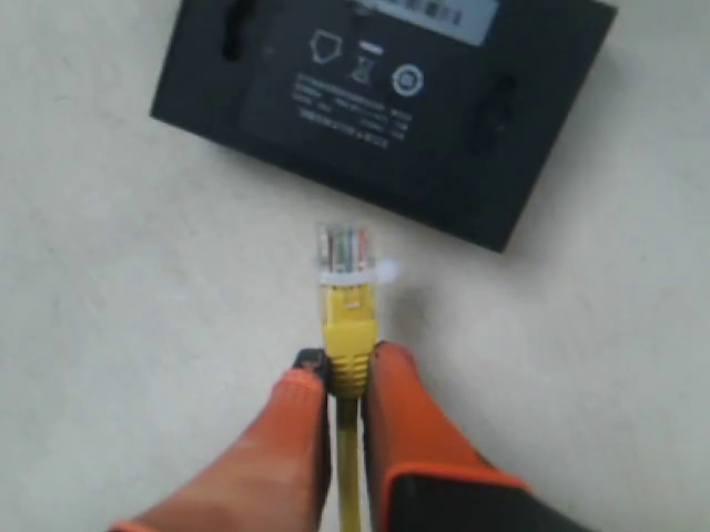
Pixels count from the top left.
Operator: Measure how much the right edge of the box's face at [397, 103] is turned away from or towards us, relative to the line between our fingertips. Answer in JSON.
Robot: {"direction": "towards", "degrees": 8}
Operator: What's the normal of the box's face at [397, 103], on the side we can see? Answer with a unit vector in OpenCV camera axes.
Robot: (-0.12, 0.28, -0.95)
